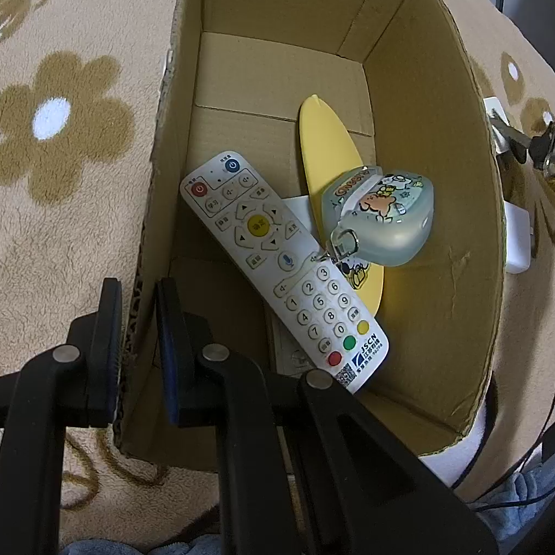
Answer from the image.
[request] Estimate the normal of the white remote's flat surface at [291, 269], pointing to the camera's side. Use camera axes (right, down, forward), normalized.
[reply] x=0.28, y=-0.15, z=-0.95
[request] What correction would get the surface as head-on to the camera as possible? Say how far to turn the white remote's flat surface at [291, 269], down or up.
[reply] turn it 11 degrees down
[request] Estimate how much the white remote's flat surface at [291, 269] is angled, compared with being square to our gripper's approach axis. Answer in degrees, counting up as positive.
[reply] 37
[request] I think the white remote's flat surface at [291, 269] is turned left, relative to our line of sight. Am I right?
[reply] no
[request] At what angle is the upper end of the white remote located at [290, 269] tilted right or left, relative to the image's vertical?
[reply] 38 degrees left
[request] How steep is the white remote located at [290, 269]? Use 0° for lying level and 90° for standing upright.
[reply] 0 degrees
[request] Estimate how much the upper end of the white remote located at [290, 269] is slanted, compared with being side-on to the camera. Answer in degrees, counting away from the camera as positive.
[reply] -5
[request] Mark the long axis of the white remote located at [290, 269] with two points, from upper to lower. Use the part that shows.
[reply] [201, 163] and [370, 378]
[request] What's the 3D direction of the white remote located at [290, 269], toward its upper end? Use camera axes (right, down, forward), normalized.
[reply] x=-0.63, y=-0.77, z=-0.07
